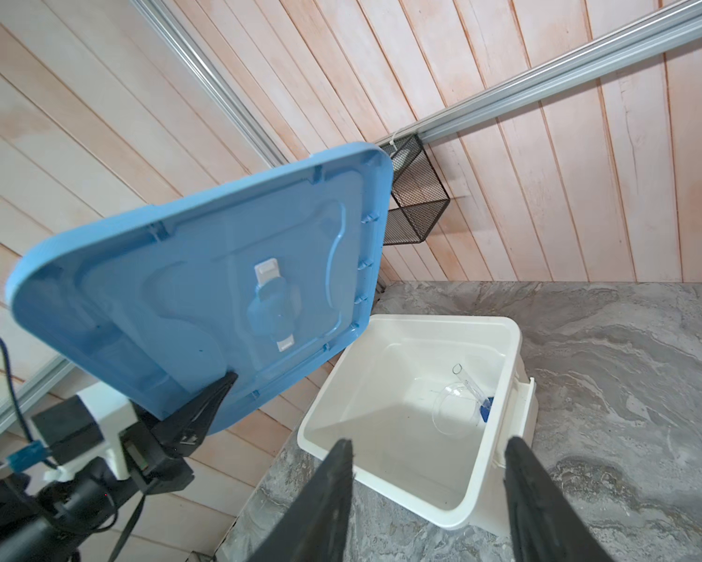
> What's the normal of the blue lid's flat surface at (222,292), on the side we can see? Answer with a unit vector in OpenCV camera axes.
(0.54, 0.68, -0.50)
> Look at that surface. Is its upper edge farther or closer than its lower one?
closer
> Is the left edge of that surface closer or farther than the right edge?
closer
